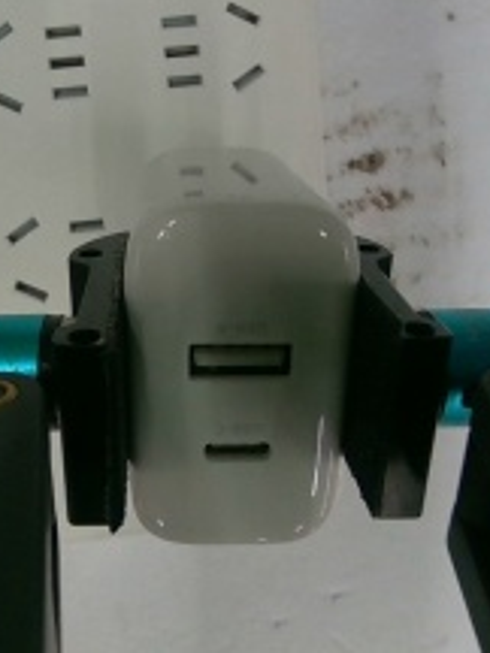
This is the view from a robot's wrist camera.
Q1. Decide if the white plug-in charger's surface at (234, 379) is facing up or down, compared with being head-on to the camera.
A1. down

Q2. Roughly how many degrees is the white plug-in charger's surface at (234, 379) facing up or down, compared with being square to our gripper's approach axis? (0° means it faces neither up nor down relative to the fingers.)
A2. 0°

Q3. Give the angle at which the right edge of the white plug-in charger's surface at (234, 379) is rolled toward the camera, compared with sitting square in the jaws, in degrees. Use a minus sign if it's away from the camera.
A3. 0

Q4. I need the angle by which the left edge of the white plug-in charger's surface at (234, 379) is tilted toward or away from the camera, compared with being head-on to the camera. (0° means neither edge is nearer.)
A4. toward the camera by 7°

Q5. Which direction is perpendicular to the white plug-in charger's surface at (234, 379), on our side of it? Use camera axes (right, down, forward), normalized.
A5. x=0.13, y=0.36, z=-0.93

